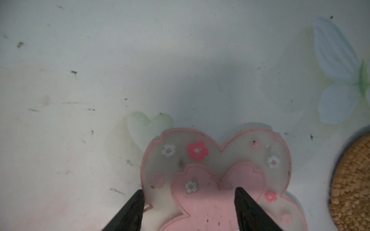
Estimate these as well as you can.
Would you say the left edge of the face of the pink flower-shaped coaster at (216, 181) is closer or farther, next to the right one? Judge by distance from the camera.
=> Closer
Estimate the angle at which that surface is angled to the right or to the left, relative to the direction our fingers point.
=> Right by 8 degrees
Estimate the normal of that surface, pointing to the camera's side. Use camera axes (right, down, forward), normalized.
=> x=0.11, y=0.01, z=-0.99
